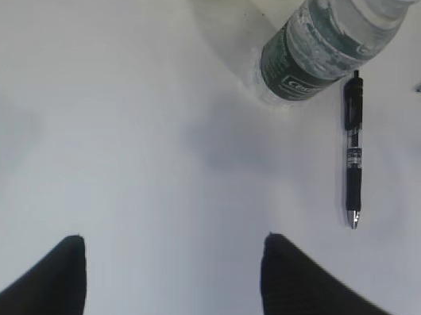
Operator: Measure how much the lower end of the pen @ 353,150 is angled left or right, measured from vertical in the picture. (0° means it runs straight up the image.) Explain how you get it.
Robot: Ends: lower 353,228; upper 353,71
Result: 0 deg
